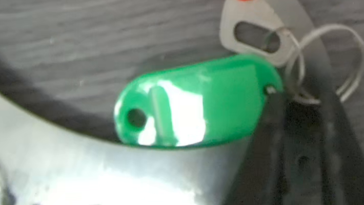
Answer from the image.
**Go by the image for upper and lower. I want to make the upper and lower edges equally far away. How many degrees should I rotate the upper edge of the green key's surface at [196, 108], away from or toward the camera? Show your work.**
Normal (right, down, forward): [-0.34, 0.35, -0.87]
Result: Turn it 23 degrees away from the camera

